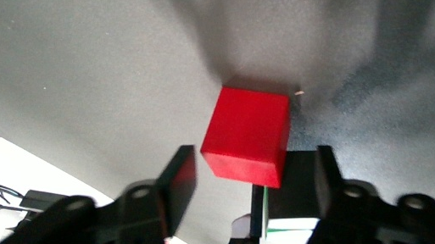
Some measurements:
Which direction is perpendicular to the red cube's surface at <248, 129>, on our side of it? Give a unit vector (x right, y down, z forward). (-0.15, -0.49, -0.86)
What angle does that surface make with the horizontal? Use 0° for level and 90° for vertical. 87°.
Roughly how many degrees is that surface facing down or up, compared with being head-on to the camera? 28° up.
